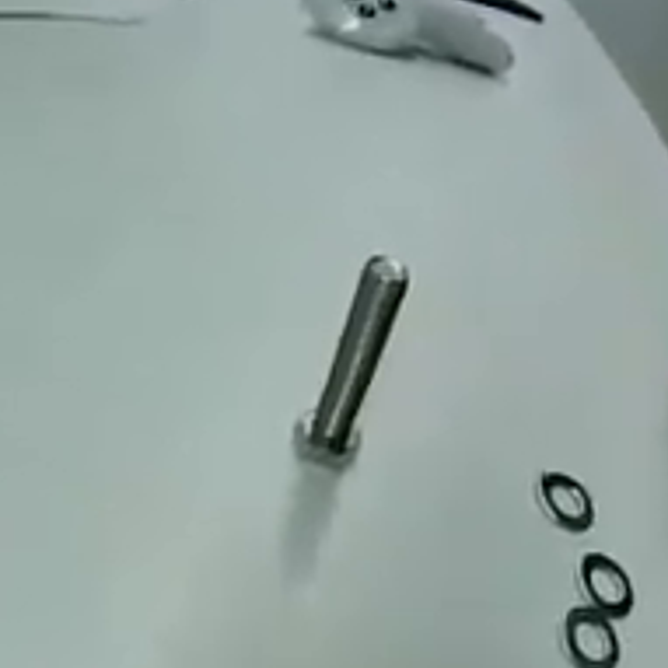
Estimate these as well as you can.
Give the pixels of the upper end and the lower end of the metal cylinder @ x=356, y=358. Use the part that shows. x=392, y=258 and x=318, y=458
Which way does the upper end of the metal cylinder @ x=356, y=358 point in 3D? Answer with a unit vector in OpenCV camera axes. x=0.25, y=-0.73, z=-0.63
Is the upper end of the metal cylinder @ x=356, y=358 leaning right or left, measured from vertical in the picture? Right.
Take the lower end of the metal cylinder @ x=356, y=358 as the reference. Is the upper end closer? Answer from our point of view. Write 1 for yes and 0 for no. 1
